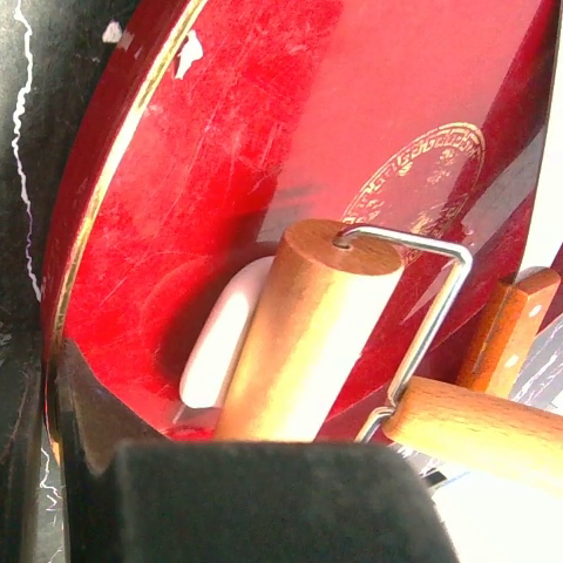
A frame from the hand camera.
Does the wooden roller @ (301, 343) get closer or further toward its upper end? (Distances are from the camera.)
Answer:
closer
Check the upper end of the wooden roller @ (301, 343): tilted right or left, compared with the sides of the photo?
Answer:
right
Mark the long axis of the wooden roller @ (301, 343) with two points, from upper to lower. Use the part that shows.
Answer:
(351, 226) and (253, 457)
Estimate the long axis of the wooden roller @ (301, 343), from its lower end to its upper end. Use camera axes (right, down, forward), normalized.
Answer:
x=0.29, y=-0.87, z=-0.40
